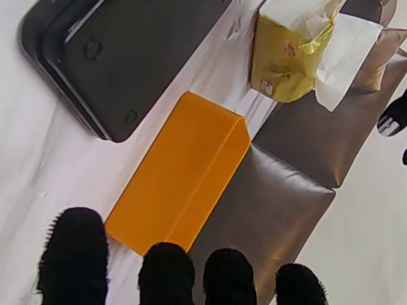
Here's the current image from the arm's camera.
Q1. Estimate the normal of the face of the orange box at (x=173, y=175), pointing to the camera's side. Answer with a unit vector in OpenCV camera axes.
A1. (-0.21, -0.26, -0.94)

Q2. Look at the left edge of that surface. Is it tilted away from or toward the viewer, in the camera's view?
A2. away from the viewer

